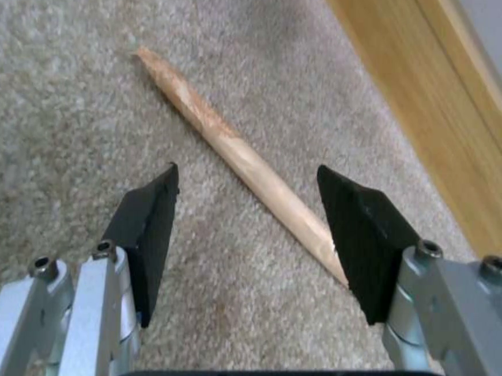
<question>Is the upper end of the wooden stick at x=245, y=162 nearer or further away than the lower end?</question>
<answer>Nearer.</answer>
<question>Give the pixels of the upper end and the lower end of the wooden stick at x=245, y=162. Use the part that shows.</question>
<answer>x=138, y=48 and x=352, y=277</answer>
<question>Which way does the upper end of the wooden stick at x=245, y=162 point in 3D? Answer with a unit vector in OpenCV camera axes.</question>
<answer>x=-0.73, y=-0.58, z=-0.35</answer>
